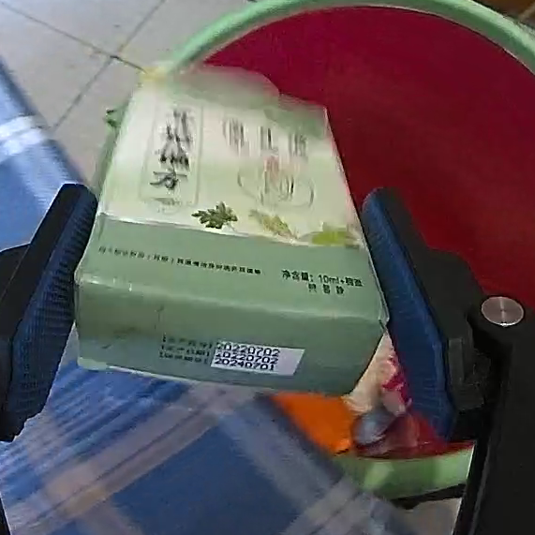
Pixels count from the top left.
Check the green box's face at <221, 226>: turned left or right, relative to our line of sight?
Right
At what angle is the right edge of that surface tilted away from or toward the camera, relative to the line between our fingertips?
Away from the camera by 8 degrees
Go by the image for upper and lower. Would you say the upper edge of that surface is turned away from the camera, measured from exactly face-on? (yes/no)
Yes
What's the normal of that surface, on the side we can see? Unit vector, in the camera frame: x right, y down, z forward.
(0.18, -0.66, -0.73)
